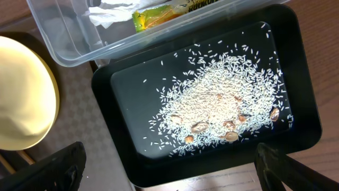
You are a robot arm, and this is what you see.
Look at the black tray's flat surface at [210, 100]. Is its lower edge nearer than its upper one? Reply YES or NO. NO
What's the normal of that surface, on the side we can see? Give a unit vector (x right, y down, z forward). x=-0.09, y=0.17, z=-0.98
